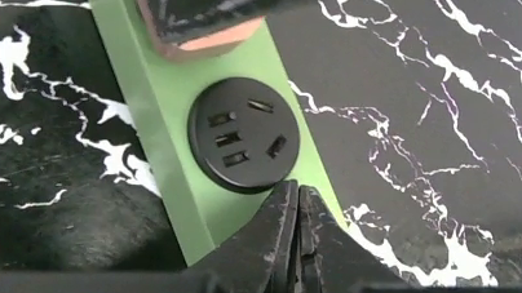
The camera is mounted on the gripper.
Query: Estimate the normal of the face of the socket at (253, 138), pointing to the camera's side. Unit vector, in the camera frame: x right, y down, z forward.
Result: [0.41, -0.24, -0.88]
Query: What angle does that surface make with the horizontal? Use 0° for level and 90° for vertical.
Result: 1°.
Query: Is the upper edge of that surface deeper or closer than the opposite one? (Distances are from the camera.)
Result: Deeper.
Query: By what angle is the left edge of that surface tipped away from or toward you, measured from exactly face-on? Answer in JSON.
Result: {"direction": "toward", "degrees": 24}
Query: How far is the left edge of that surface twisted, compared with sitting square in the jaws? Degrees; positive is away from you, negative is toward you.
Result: -28
